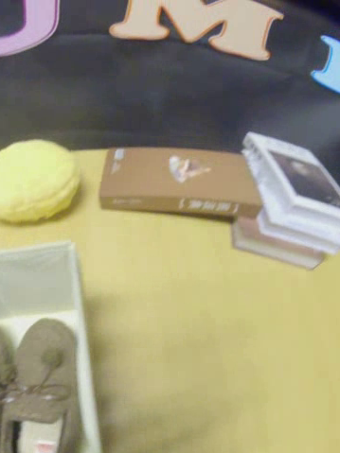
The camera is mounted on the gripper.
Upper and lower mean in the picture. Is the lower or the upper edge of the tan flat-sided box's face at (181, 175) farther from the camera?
upper
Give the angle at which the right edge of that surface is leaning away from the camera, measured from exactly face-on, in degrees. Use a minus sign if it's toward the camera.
6
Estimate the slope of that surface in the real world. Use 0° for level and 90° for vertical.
9°
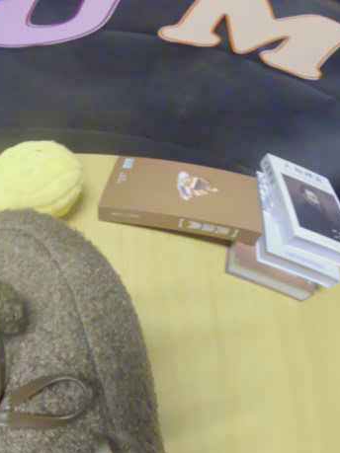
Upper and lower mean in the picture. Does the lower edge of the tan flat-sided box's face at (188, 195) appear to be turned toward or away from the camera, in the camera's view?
toward
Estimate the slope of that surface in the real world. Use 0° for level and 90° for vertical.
8°
